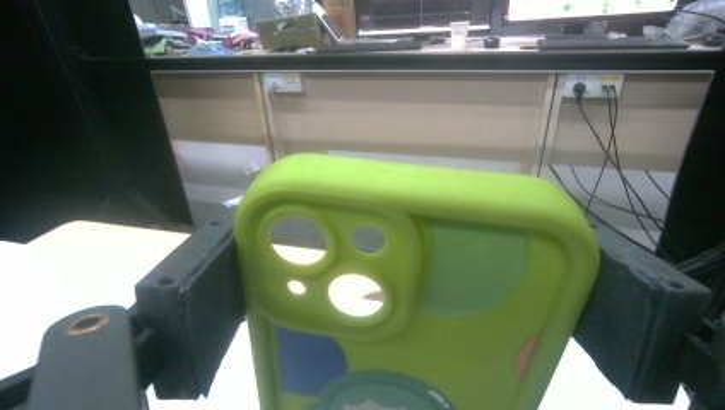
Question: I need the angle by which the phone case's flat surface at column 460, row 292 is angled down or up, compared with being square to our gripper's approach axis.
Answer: down by 4 deg

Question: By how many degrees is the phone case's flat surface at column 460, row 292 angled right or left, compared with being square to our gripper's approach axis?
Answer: left by 7 deg

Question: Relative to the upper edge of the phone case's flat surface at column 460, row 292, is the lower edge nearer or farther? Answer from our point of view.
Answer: farther

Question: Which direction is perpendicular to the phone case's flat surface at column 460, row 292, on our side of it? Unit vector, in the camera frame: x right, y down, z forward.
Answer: (-0.11, 0.37, -0.92)

